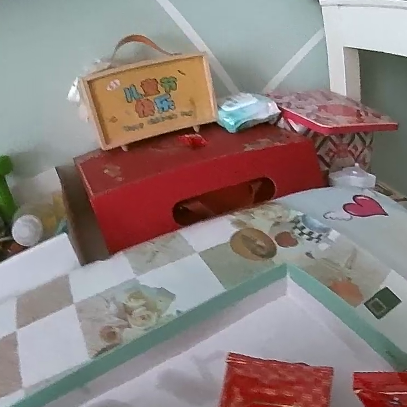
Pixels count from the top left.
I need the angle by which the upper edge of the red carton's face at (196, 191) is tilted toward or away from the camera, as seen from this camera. 2 degrees away from the camera.
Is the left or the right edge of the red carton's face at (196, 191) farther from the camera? The right edge.
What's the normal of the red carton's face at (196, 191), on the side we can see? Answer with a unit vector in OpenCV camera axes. (0.33, 0.00, -0.94)
